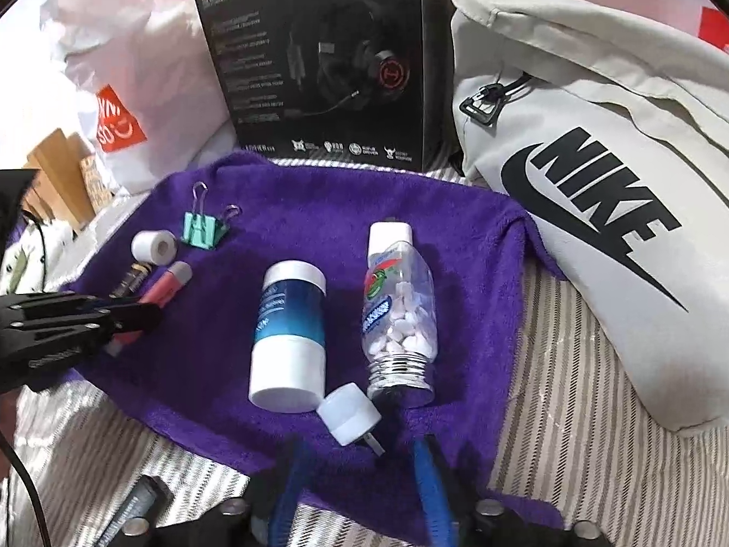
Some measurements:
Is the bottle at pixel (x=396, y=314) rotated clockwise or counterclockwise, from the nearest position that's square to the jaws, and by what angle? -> Counterclockwise by 3 degrees
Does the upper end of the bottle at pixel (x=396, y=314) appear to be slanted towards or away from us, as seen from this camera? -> Away from us
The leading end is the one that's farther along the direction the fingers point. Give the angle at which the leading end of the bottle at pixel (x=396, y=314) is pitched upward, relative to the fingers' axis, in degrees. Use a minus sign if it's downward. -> 51
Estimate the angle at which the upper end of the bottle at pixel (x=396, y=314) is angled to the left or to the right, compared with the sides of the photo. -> To the left by 6 degrees
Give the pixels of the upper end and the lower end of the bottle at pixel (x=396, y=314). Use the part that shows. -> (x=386, y=221) and (x=405, y=407)
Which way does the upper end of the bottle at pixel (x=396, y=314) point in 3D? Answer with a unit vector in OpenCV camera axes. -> x=-0.04, y=-0.78, z=0.63
